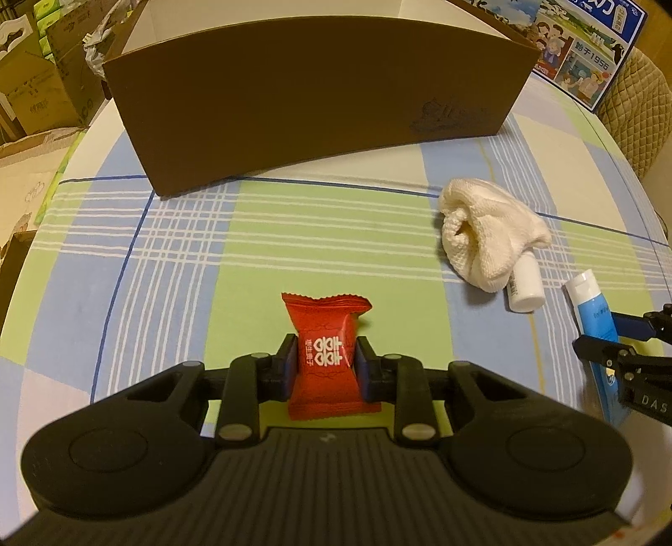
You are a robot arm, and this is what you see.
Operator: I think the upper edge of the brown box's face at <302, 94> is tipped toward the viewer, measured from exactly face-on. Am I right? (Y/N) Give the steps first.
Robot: Normal (right, down, forward): x=0.36, y=0.86, z=-0.36
Result: Y
